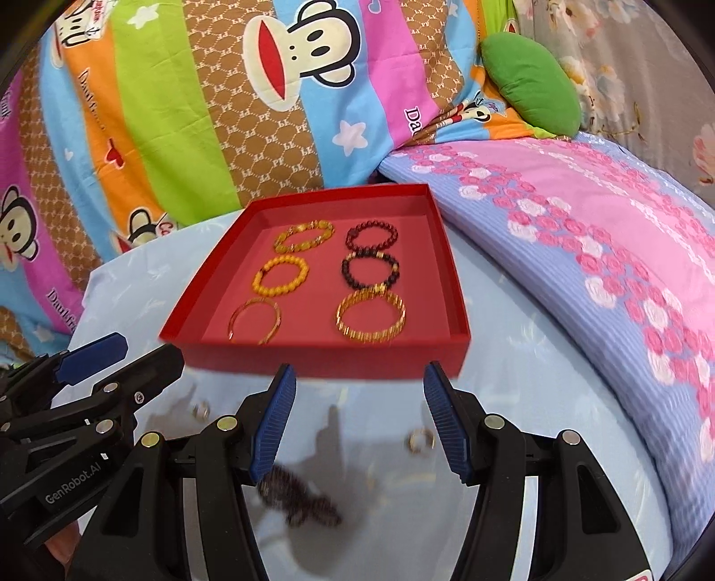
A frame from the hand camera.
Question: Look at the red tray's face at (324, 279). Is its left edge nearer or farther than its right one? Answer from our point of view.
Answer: farther

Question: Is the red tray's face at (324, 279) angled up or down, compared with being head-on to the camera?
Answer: up

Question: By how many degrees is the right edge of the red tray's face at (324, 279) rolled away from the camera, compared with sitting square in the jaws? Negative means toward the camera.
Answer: -8

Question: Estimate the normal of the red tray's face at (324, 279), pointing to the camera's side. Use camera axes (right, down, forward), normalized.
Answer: (-0.13, -0.71, -0.69)

